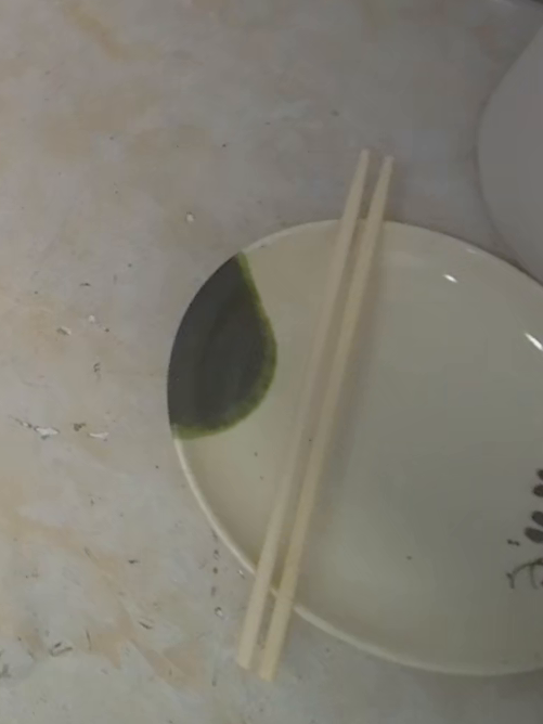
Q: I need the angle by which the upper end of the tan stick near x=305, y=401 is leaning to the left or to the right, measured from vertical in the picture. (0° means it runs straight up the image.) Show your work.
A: Ends: upper x=364, y=150; lower x=243, y=667
Result: Right by 13 degrees
